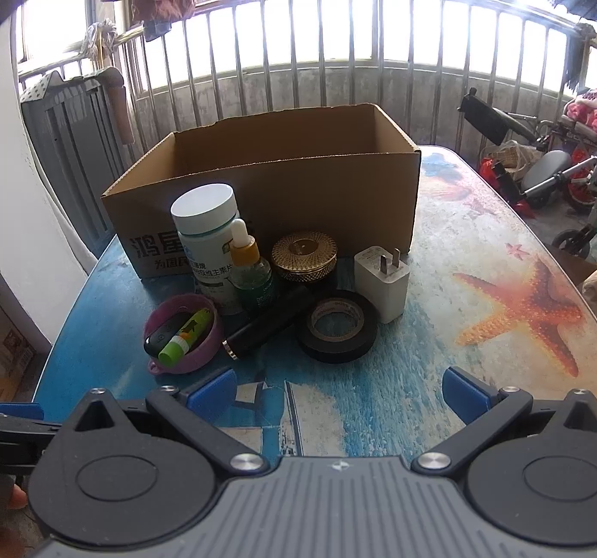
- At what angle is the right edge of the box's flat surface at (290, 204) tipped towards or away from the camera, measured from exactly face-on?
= Towards the camera by 3°
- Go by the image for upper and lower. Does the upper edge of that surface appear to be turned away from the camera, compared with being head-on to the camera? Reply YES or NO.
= NO
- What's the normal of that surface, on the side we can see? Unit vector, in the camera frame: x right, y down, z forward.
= (-0.01, 0.69, -0.72)
